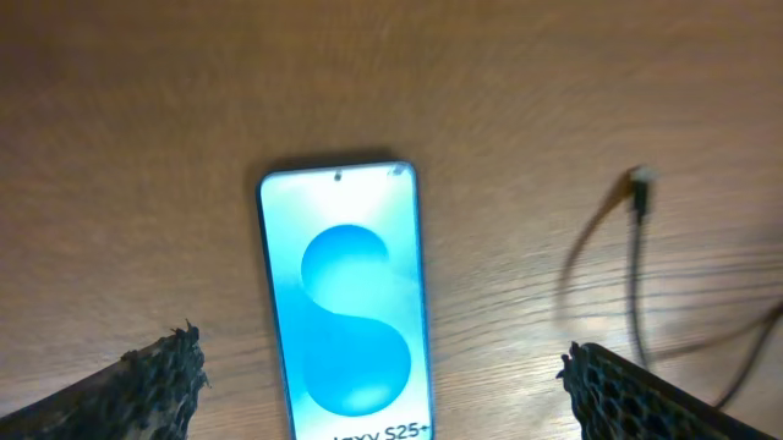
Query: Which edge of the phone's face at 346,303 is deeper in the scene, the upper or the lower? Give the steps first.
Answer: Normal (right, down, forward): [0.16, 0.18, -0.97]
Result: Lower.
